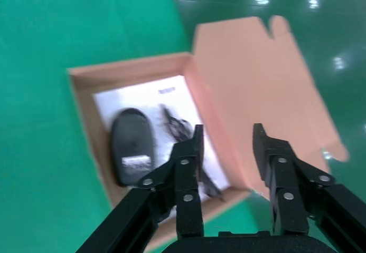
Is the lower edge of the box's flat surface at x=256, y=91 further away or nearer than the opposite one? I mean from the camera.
Nearer
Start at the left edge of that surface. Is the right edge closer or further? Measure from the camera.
Further
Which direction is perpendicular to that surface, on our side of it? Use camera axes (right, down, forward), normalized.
(0.22, -0.18, -0.96)
